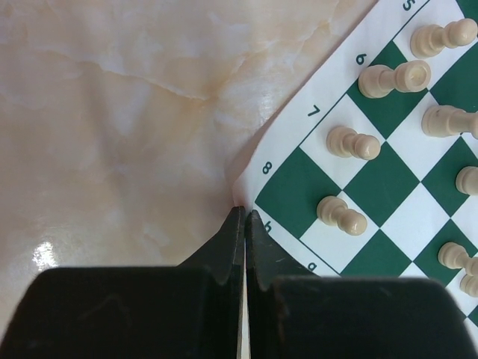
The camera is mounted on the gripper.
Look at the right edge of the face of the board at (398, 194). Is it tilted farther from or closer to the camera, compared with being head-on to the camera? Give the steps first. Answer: Normal (right, down, forward): (0.21, 0.21, -0.95)
Result: farther from the camera
